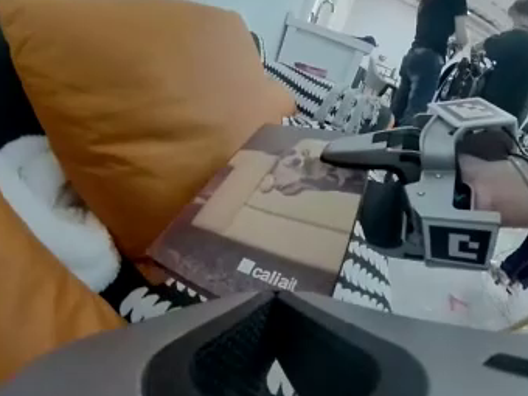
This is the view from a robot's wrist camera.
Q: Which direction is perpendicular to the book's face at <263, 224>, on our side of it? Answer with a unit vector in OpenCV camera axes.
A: x=-0.17, y=-0.62, z=-0.76
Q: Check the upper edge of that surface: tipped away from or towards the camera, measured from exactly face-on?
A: Away.
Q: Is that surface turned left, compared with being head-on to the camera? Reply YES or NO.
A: YES
